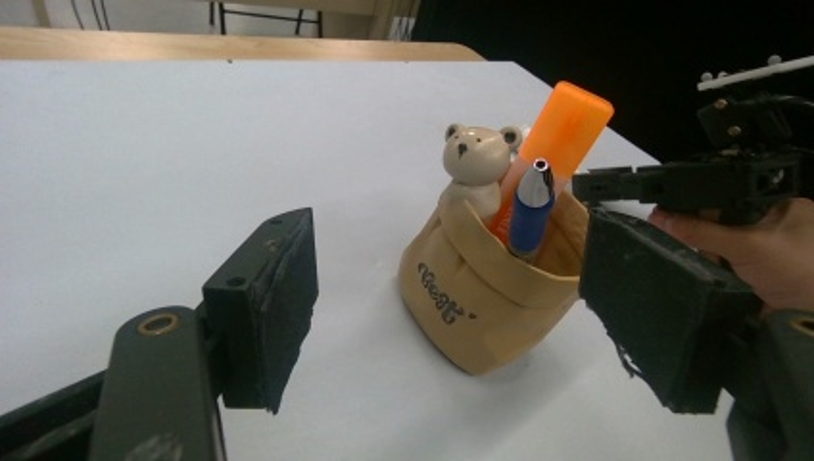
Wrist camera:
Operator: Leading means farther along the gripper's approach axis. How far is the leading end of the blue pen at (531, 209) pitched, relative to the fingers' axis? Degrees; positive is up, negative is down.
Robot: -43
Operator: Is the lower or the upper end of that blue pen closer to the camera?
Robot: the upper end
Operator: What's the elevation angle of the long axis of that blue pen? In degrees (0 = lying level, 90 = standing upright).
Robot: 57°
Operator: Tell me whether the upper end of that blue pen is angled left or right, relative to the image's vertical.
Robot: right
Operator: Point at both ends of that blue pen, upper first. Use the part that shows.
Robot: (544, 158) and (519, 258)
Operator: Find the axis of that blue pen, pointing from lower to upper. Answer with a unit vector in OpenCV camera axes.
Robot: (-0.15, -0.42, -0.89)
